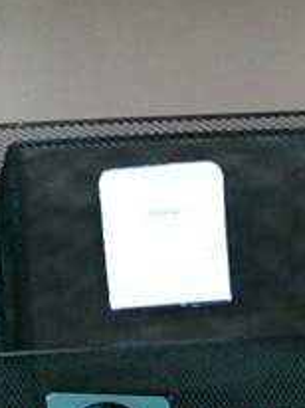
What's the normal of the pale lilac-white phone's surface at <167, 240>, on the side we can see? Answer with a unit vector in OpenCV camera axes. [-0.05, -0.06, -1.00]
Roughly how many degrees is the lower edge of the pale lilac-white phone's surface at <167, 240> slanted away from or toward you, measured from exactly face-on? 1° toward me
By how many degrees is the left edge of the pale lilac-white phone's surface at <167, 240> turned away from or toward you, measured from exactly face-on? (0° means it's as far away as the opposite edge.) 2° away from me
